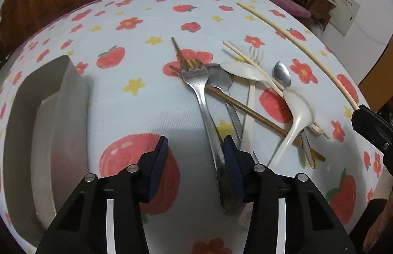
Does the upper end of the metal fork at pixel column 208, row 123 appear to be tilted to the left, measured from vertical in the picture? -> Yes
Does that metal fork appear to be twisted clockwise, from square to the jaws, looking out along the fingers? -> No
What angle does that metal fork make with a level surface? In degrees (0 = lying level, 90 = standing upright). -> 5 deg
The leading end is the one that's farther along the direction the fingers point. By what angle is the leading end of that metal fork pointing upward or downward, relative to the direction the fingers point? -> Upward by 47 deg
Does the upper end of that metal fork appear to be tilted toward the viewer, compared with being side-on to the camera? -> No
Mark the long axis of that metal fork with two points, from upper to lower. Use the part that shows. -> column 182, row 35 and column 233, row 211
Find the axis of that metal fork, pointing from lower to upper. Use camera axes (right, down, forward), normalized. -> x=-0.23, y=-0.93, z=0.30
